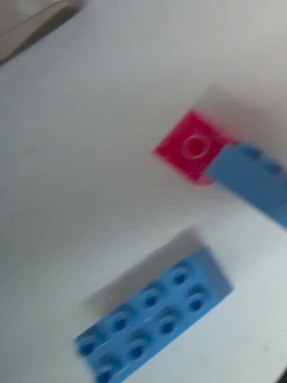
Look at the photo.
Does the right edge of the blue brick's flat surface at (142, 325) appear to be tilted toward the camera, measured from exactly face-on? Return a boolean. True
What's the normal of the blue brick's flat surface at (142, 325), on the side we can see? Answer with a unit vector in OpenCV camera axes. (-0.51, -0.03, -0.86)
